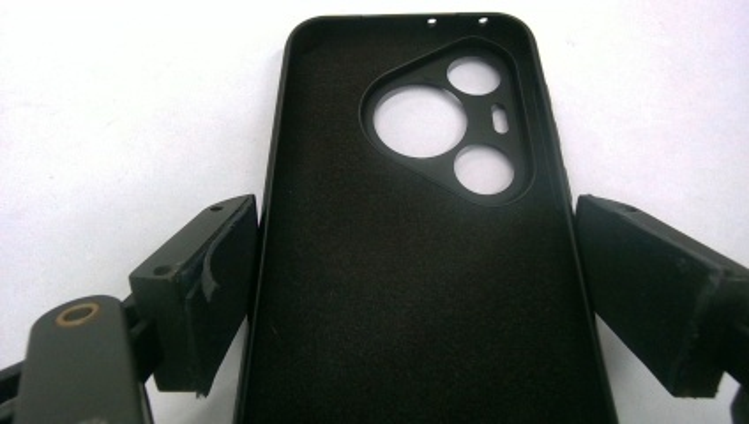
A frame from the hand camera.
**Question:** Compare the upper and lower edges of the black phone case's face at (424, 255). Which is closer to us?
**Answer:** The lower edge

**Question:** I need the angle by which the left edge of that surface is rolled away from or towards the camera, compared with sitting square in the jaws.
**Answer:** Away from the camera by 1°

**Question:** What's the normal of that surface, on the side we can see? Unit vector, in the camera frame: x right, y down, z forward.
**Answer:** [-0.01, -0.42, -0.91]

